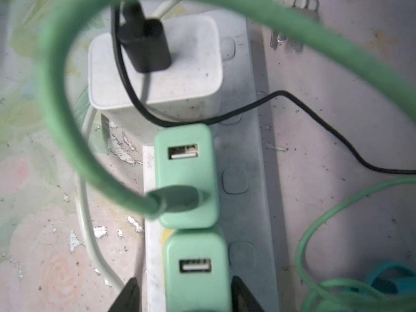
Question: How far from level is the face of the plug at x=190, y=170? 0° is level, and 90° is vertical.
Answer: 3°.

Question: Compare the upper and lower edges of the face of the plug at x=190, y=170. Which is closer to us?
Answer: The lower edge.

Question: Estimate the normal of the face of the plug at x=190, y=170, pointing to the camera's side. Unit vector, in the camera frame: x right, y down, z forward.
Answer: x=0.04, y=-0.23, z=-0.97

